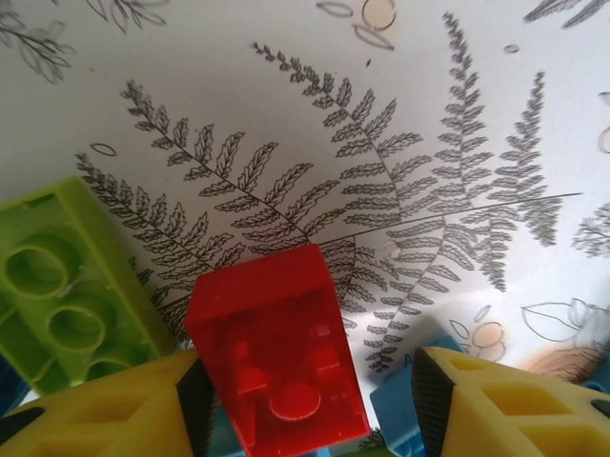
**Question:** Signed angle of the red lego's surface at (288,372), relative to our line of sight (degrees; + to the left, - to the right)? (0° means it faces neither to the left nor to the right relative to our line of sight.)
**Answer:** -10

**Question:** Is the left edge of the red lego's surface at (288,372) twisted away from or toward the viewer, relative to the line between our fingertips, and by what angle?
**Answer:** 11 degrees toward.

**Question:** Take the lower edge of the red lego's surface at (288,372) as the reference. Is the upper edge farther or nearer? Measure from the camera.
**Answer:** Nearer.

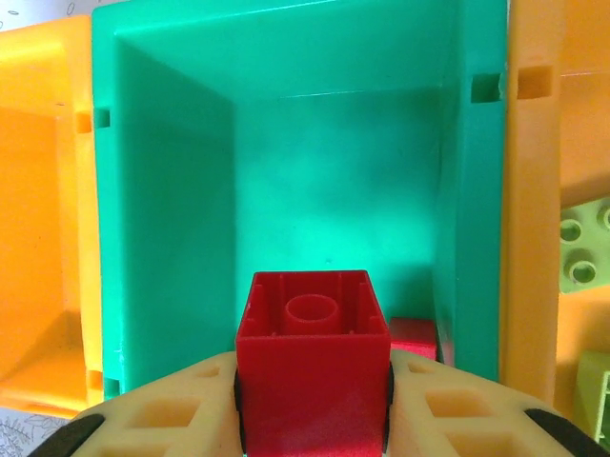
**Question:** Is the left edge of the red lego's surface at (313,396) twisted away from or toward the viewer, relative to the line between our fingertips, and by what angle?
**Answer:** 0 degrees.

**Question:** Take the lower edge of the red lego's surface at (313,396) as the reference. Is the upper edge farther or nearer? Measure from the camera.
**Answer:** Nearer.

